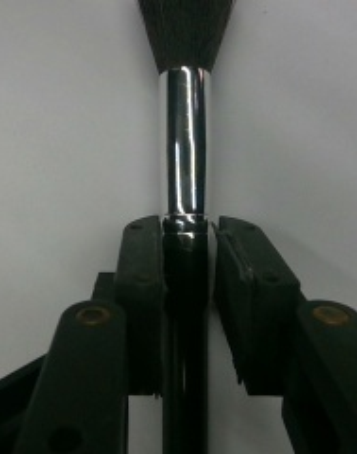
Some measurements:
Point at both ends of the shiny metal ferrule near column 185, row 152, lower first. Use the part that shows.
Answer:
column 186, row 232 and column 183, row 66
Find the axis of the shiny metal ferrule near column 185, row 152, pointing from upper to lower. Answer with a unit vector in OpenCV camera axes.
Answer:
(0.02, 1.00, -0.03)
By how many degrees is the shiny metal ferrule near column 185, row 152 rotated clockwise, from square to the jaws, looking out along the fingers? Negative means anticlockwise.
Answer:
-1
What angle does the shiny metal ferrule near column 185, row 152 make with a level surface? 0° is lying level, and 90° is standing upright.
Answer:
2 deg
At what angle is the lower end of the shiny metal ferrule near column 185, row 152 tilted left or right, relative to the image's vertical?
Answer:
right by 1 deg
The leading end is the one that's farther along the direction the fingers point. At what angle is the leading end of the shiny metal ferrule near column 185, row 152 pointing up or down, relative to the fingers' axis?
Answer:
up by 70 deg
